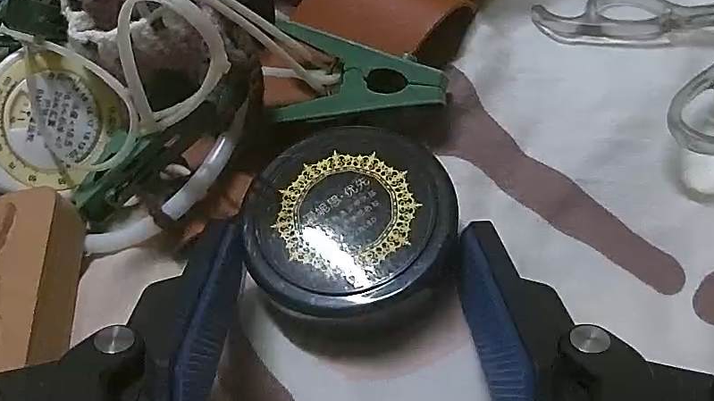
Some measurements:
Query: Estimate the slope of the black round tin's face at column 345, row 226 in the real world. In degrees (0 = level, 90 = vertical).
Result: 6 degrees
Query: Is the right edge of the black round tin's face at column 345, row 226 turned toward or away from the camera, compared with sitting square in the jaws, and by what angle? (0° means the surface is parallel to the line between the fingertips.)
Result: toward the camera by 6 degrees
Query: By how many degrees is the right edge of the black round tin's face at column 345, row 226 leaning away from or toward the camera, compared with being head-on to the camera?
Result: toward the camera by 7 degrees
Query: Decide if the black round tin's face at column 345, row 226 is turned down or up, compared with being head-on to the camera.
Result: up
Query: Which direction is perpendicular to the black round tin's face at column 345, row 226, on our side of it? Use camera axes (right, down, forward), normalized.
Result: [-0.09, -0.47, -0.88]
